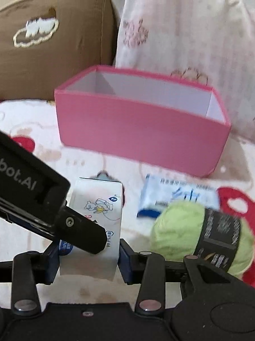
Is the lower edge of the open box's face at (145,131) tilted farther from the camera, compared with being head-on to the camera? yes
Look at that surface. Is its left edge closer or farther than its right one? farther
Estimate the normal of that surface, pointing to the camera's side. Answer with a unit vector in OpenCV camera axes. (-0.24, 0.63, -0.74)
